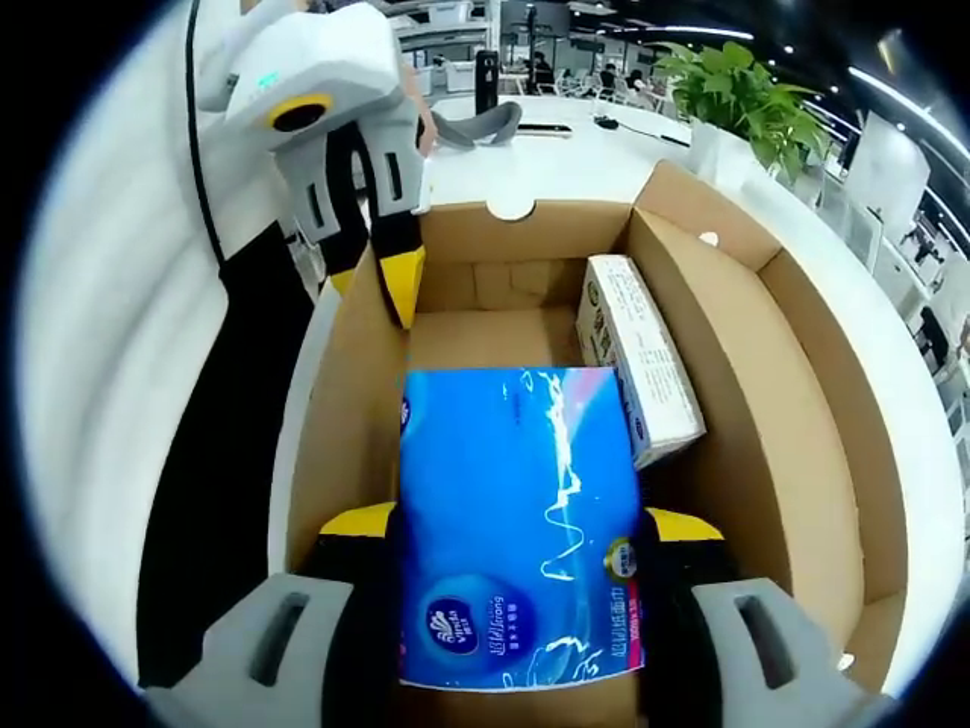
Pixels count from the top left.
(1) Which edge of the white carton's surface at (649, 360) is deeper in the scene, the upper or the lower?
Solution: upper
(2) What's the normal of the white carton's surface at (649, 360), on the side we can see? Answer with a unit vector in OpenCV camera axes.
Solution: [-0.10, -0.57, -0.81]
